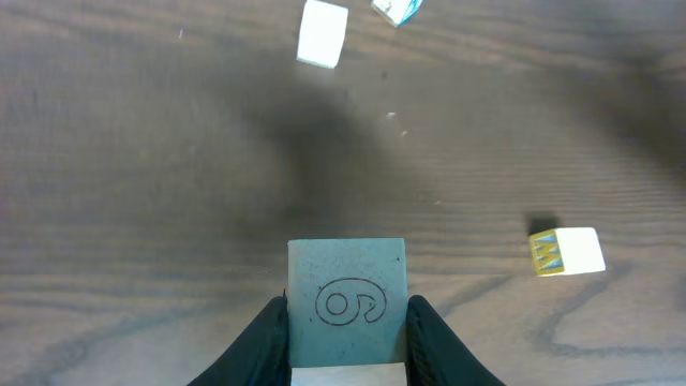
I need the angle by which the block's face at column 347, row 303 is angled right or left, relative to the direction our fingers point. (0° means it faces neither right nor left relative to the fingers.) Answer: right by 1 degree
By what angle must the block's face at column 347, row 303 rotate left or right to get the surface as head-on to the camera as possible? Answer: turn it left by 1 degree
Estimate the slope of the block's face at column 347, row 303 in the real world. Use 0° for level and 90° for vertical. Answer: 13 degrees
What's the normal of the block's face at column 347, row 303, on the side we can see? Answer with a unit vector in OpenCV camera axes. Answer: (0.01, -0.20, -0.98)
